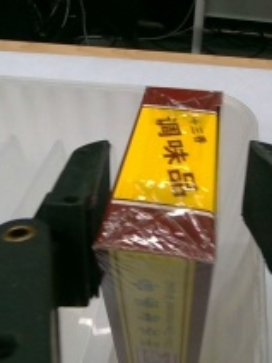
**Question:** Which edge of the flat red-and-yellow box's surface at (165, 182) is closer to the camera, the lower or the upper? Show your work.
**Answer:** Normal (right, down, forward): [-0.03, -0.65, -0.76]
Result: Lower.

